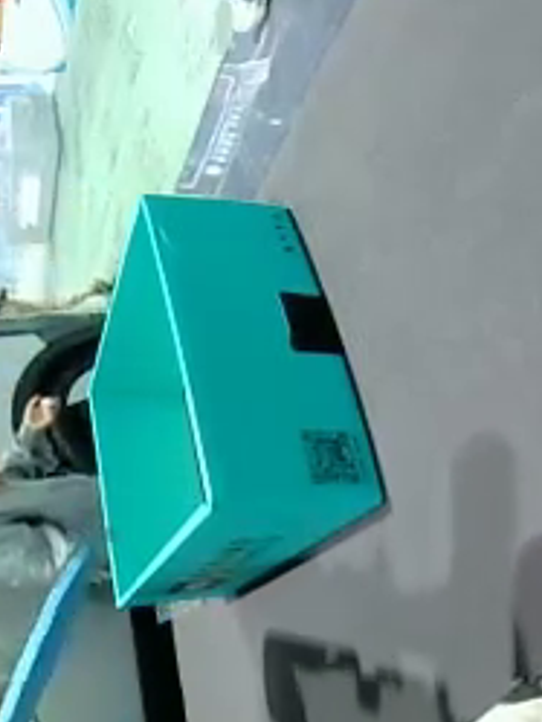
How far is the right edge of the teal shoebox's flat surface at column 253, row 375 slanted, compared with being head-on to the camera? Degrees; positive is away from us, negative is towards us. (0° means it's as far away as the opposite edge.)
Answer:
26
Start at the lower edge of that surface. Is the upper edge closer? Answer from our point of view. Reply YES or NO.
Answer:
NO
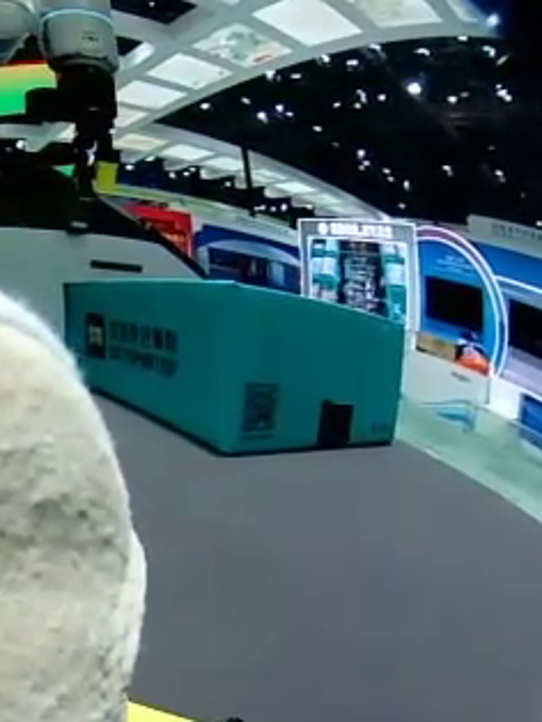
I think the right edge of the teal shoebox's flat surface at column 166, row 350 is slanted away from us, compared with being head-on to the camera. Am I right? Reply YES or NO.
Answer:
NO
